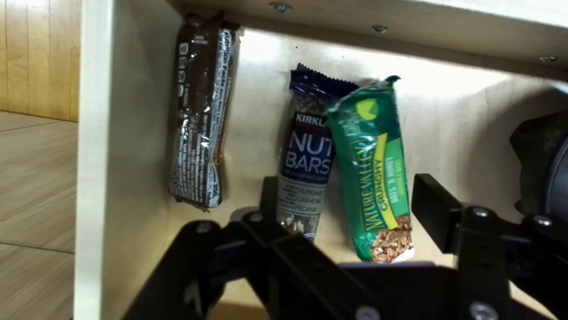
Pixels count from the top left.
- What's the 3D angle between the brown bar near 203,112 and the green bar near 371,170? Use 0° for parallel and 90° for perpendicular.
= 24°.
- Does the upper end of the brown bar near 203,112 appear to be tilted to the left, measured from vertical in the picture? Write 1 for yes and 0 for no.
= 0
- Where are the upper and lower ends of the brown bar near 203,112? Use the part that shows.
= 219,11 and 188,207
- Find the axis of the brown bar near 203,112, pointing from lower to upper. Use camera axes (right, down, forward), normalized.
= [0.19, -0.98, -0.11]
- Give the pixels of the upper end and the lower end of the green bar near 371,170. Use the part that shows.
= 357,82 and 386,263
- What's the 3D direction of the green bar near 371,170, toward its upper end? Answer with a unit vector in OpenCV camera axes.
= [-0.21, -0.95, -0.22]
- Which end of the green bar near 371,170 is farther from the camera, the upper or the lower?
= Lower.
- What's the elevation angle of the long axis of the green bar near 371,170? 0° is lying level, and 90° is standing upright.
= 1°.
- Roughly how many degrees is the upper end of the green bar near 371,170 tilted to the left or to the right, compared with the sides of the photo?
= 9° left.
